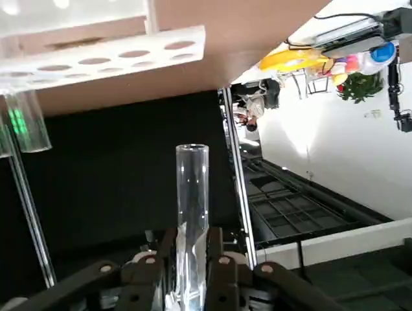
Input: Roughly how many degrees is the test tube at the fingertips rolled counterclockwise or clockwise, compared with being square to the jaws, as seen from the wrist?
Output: 1° clockwise
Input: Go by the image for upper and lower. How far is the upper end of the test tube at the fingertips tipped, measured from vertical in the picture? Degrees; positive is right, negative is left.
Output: 1
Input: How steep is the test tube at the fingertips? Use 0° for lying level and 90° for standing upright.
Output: 78°
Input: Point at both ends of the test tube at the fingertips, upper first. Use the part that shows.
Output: (194,144) and (192,310)
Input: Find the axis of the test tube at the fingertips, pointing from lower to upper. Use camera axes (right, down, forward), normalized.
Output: (0.02, -1.00, -0.06)
